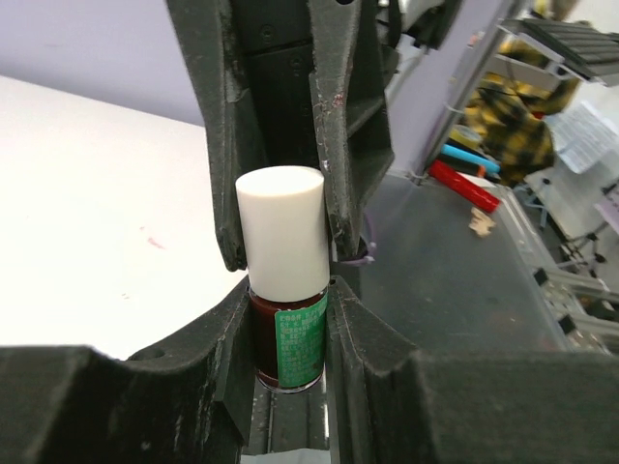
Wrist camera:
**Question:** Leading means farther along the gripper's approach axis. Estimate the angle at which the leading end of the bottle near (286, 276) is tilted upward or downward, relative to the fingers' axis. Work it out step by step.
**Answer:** Ends: upper (287, 166); lower (286, 392)
Axis, lower to upper (right, down, forward): [0.02, -0.94, -0.35]
Fingers: [0.00, -0.76, 0.65]
Result: Up by 61°

